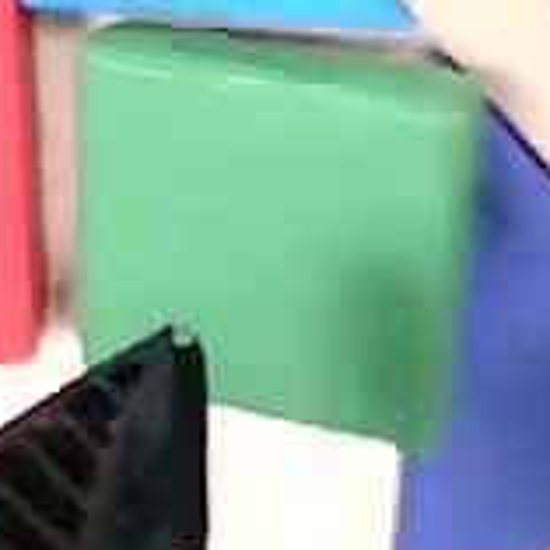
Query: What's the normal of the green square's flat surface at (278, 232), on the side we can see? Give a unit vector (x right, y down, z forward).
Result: x=-0.14, y=0.47, z=-0.87
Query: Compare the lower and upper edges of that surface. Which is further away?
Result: Lower
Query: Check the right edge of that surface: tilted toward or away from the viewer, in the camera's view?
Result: Toward
